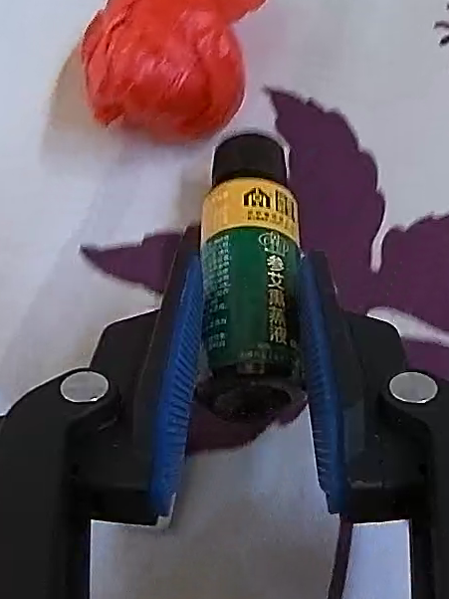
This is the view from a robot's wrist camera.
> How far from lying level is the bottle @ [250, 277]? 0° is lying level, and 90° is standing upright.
2°
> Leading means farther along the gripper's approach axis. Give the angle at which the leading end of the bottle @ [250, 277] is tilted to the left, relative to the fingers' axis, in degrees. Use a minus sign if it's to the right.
1
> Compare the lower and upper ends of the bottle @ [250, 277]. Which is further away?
upper
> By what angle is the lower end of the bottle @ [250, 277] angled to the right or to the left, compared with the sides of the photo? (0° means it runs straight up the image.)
1° right
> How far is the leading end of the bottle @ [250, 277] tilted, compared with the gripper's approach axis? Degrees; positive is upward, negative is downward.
27
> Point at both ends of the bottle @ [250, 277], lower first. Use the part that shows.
[253, 420] and [247, 132]
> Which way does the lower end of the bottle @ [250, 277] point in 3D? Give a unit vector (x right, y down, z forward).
[-0.01, 0.85, -0.52]
